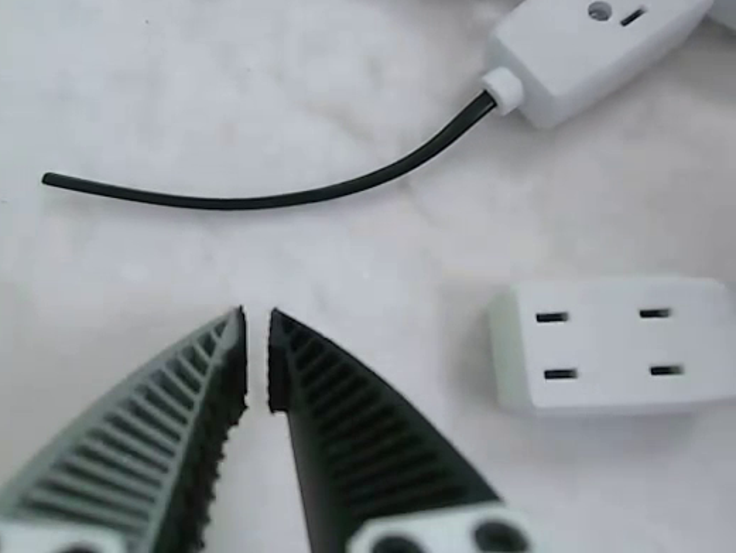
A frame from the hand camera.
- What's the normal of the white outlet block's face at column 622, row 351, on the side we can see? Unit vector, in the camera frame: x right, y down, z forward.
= x=-0.02, y=-0.22, z=-0.97
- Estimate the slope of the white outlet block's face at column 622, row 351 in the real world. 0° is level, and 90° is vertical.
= 3 degrees
